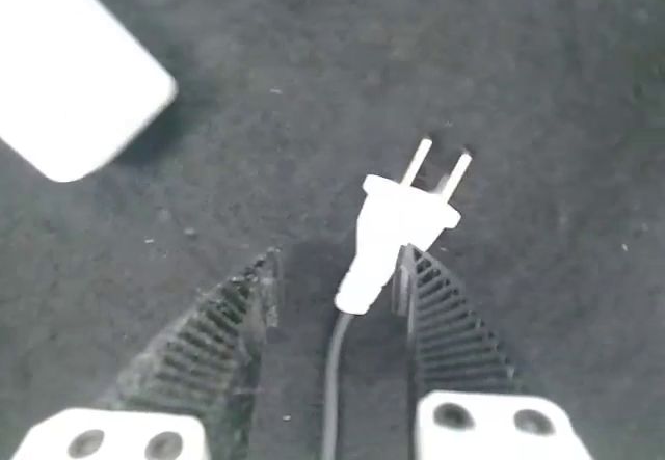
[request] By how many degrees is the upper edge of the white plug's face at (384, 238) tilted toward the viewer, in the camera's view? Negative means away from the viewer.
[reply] 20
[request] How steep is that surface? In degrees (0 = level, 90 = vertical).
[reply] 1°
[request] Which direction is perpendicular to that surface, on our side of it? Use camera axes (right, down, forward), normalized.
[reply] (0.06, 0.32, -0.95)
